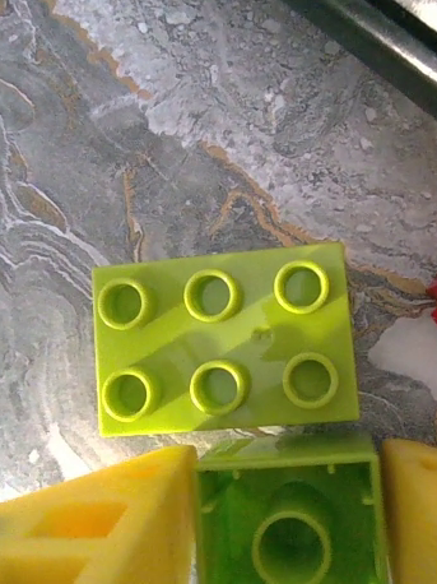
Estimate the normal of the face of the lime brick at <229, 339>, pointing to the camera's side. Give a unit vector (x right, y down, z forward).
[-0.24, -0.10, -0.97]
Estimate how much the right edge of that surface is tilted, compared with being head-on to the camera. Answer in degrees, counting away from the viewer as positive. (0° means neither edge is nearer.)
-13
